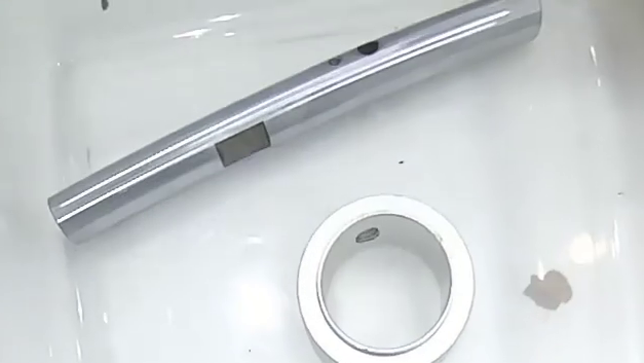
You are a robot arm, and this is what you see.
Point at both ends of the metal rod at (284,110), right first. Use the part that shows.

(540,4) and (56,222)

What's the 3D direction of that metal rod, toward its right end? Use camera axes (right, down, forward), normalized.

[0.92, -0.38, 0.13]

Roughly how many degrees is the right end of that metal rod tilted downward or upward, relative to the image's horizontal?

24 deg upward

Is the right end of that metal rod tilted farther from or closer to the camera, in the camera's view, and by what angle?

8 deg farther from the camera

